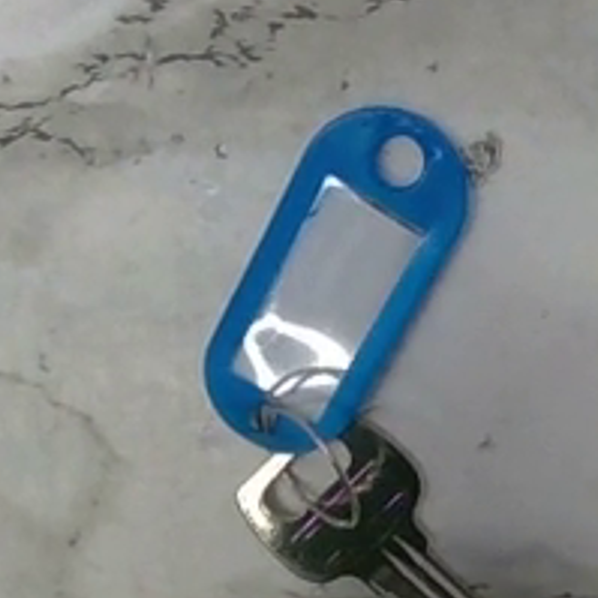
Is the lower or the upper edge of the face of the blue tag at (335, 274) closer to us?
upper
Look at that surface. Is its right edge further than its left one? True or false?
false
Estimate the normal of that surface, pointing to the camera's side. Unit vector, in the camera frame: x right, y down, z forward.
(-0.27, 0.23, -0.94)
